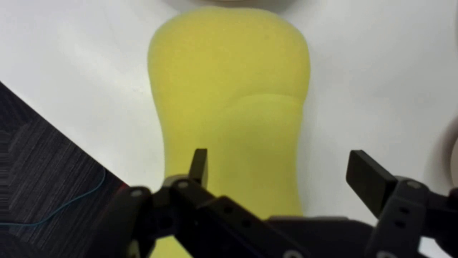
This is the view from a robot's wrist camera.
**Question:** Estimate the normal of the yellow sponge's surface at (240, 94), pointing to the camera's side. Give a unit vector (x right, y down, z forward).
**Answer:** x=0.03, y=0.08, z=-1.00

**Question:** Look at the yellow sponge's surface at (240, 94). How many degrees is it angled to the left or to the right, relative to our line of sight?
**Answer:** To the right by 4 deg.

